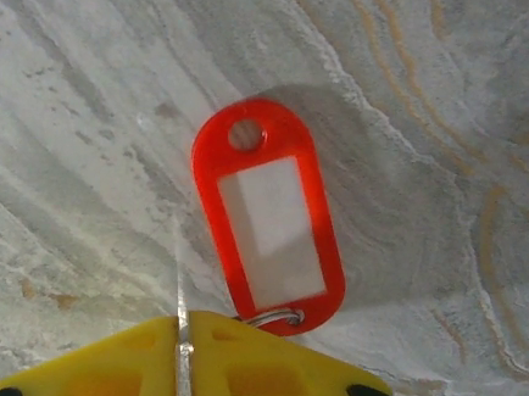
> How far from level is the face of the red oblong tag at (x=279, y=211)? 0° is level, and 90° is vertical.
0°
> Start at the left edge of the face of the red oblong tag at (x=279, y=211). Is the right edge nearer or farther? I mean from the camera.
farther
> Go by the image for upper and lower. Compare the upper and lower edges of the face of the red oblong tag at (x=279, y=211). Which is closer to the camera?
upper
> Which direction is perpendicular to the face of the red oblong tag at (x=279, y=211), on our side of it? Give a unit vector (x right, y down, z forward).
(0.21, 0.43, -0.88)
